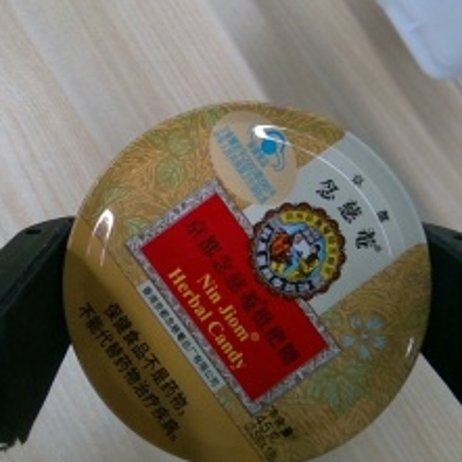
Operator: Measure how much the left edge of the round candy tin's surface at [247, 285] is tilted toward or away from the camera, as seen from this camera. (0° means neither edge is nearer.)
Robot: Toward by 7°.
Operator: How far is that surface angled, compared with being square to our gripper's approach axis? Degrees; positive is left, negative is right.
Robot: 0
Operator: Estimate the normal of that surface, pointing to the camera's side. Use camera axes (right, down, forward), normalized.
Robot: [0.09, 0.04, -0.99]
